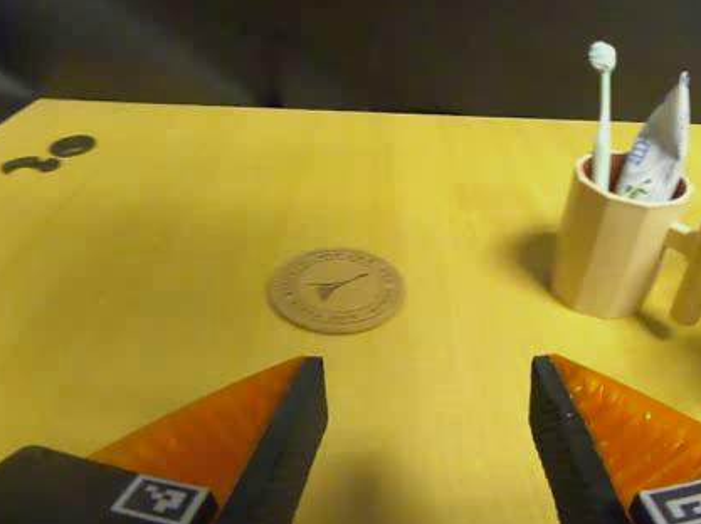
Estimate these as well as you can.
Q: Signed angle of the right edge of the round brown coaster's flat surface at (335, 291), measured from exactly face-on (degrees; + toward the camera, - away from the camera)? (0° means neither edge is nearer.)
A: 2
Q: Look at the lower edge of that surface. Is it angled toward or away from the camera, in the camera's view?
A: toward
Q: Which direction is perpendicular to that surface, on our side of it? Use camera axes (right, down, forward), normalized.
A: (-0.01, -0.74, -0.67)
